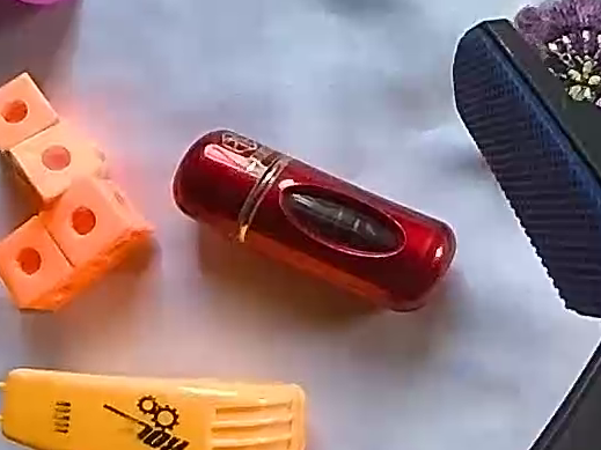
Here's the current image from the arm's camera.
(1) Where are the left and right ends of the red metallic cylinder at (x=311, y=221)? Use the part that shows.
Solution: (x=184, y=155) and (x=441, y=279)
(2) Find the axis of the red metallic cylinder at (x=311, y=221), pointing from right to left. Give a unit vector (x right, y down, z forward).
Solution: x=-0.87, y=-0.47, z=0.14
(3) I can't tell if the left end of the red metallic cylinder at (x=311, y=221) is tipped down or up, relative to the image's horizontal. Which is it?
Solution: up
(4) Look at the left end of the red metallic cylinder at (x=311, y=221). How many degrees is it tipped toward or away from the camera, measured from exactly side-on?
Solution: away by 8 degrees
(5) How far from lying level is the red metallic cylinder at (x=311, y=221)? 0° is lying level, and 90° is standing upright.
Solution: 0 degrees
